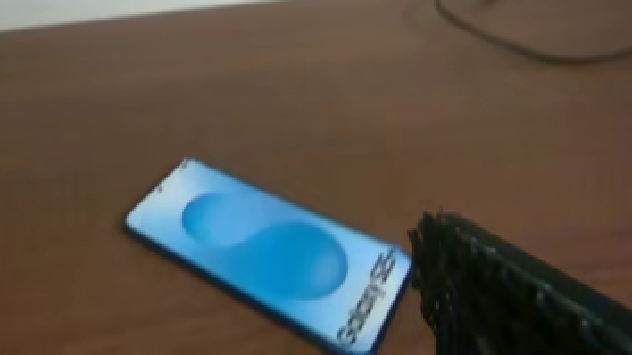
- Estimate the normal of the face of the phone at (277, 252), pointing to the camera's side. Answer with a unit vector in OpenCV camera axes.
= [0.08, -0.74, -0.67]
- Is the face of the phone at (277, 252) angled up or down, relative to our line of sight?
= Up.
